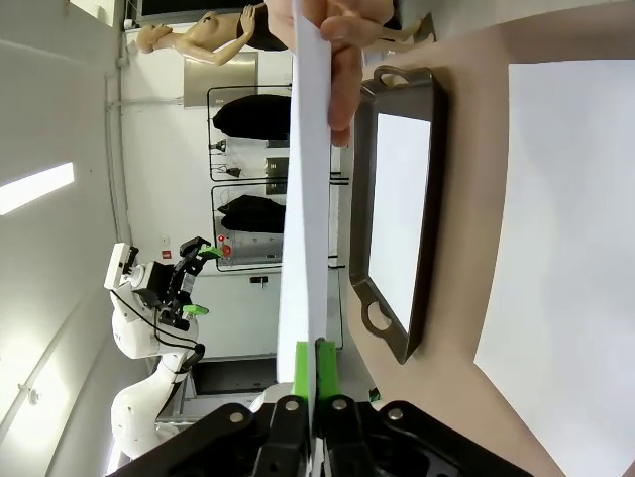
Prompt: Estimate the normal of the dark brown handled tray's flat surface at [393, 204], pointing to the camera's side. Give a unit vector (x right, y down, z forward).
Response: x=-0.98, y=0.06, z=-0.20

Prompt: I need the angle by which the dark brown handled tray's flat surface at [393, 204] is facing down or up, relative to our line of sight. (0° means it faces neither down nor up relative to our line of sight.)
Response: 4 deg down

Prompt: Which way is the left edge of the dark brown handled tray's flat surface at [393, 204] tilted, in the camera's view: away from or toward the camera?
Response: Away from the camera

